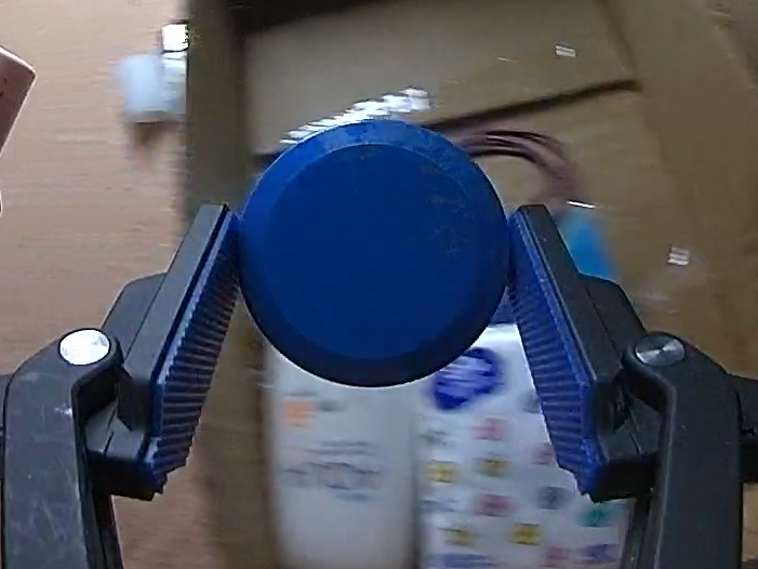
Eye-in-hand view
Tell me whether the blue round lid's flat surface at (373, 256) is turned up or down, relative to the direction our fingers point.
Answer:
Up.
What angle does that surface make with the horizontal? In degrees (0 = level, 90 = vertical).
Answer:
16 degrees.
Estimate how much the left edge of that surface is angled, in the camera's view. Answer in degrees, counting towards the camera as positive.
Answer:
-2
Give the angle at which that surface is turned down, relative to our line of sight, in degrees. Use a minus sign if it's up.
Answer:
-4
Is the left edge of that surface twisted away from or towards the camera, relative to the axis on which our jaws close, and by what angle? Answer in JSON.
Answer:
{"direction": "away", "degrees": 3}
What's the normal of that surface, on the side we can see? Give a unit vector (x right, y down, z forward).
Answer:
(-0.03, -0.02, -1.00)
